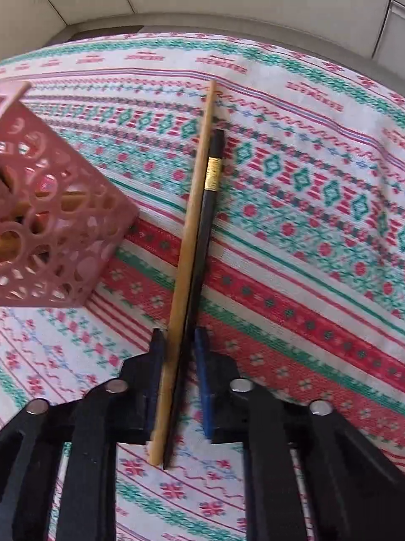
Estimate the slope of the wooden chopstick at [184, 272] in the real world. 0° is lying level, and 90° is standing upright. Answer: 1°
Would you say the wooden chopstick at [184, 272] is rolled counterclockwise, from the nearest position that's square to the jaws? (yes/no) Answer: no
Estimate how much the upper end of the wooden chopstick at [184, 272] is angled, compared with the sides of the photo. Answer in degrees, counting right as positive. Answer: 8
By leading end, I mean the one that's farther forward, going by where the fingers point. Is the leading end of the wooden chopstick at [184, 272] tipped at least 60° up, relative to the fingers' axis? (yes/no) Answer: yes
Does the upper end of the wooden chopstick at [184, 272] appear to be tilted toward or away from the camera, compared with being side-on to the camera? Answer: away
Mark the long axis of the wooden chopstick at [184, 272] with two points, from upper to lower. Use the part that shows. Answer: [212, 79] and [157, 465]
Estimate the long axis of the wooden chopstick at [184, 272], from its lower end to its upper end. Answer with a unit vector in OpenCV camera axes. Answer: (0.13, -0.98, 0.14)
